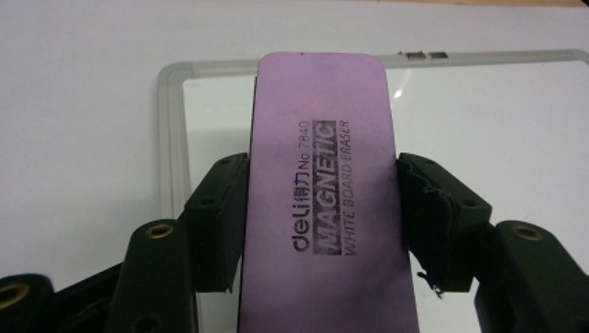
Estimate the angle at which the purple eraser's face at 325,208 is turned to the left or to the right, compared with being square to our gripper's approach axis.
2° right
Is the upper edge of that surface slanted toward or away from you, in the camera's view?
away
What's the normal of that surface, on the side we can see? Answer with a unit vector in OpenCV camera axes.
(0.02, -0.41, -0.91)
